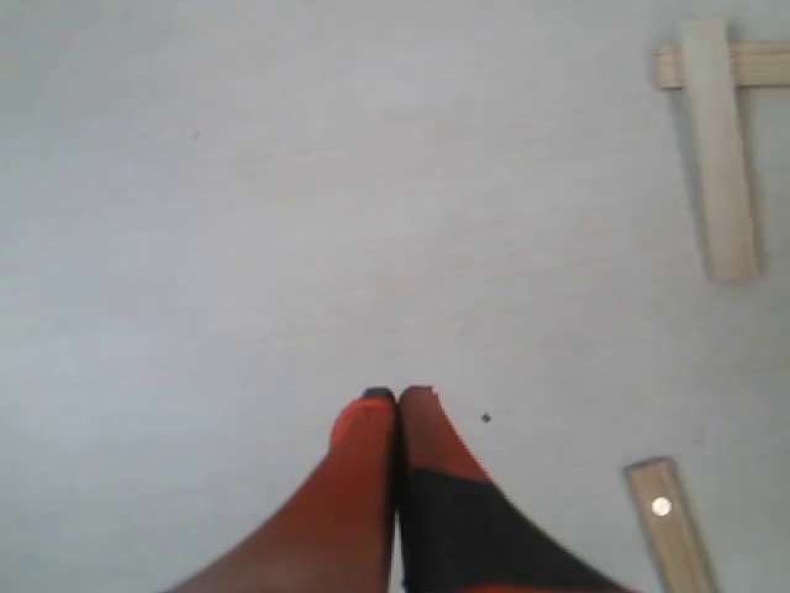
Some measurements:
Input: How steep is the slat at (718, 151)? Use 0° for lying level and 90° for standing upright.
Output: 1°
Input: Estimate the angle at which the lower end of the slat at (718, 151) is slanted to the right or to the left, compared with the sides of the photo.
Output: Right by 8°
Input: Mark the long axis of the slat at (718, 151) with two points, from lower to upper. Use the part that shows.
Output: (737, 279) and (699, 18)
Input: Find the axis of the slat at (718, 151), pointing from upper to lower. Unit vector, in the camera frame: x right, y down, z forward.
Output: [0.15, 0.99, 0.05]
